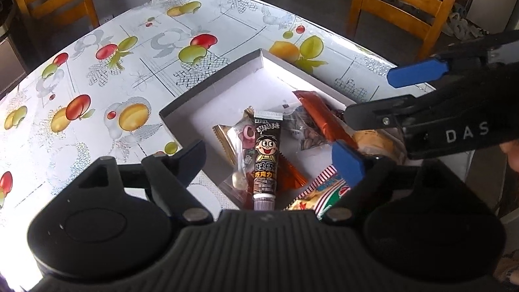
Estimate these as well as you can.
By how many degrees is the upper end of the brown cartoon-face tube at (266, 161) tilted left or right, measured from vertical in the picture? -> right by 3°
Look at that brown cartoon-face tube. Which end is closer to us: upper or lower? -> lower
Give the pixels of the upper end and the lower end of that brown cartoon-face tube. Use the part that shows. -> (268, 111) and (263, 211)
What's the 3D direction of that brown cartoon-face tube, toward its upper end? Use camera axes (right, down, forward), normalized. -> [0.06, -0.87, 0.48]
